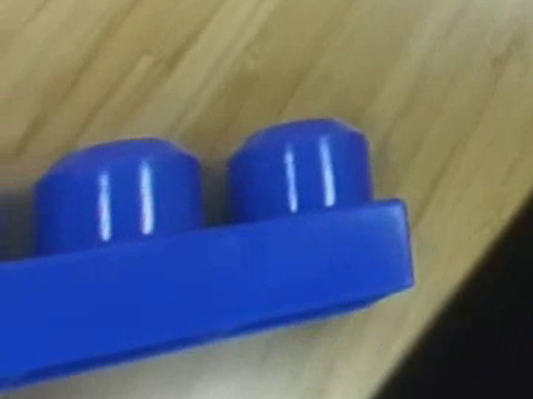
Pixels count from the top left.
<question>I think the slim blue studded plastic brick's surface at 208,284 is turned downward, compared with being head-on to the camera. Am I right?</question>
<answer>no</answer>
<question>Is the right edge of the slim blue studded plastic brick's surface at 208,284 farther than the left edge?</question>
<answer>yes</answer>
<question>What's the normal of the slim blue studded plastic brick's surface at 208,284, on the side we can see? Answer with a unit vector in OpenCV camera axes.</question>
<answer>[0.26, -0.30, -0.92]</answer>
